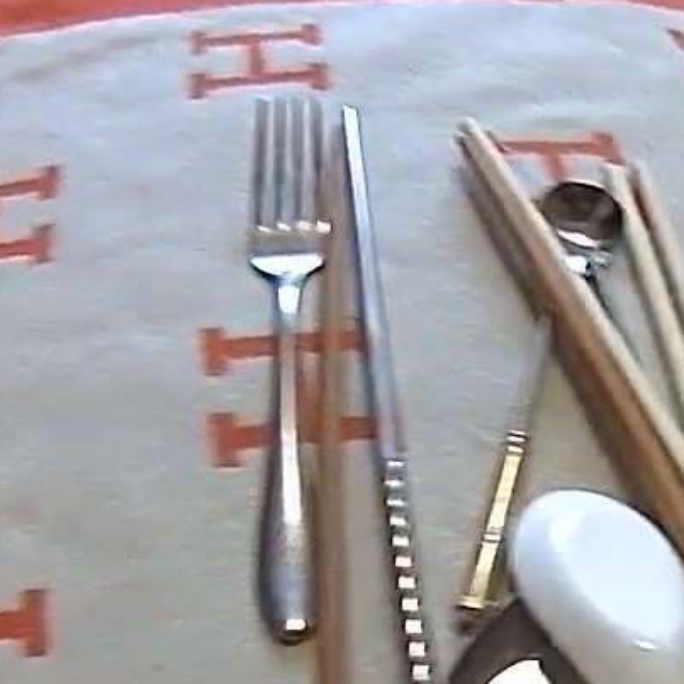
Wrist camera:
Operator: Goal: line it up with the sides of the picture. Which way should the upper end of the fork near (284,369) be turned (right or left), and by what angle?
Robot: Turn it 1 deg left.
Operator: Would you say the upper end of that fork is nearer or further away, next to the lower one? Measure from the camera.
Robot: Further away.
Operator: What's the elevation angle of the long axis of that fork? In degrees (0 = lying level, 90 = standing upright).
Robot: 0 deg.
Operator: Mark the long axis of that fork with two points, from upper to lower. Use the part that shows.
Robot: (294,97) and (288,644)
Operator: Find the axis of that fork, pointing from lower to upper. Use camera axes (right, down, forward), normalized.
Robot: [-0.03, -0.75, 0.66]
